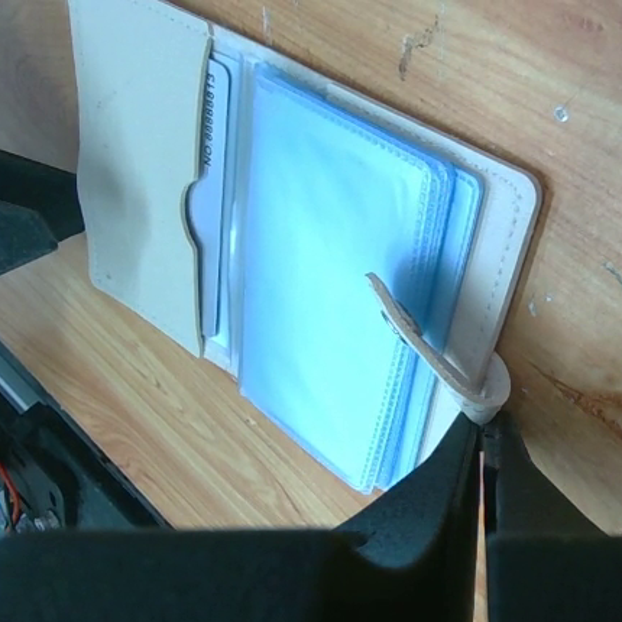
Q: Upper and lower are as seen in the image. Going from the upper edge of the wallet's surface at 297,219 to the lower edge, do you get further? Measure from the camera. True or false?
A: True
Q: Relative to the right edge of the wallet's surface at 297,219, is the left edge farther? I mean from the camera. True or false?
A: True
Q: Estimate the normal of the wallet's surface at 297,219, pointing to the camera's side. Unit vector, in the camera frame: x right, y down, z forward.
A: (-0.76, 0.26, -0.60)
